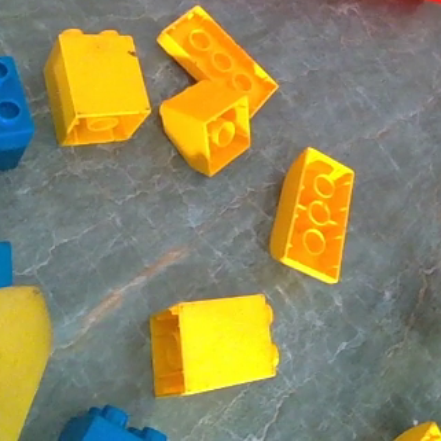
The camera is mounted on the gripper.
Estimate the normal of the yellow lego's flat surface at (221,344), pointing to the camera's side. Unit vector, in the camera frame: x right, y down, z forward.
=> (0.43, -0.25, -0.87)
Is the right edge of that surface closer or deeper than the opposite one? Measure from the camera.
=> Deeper.
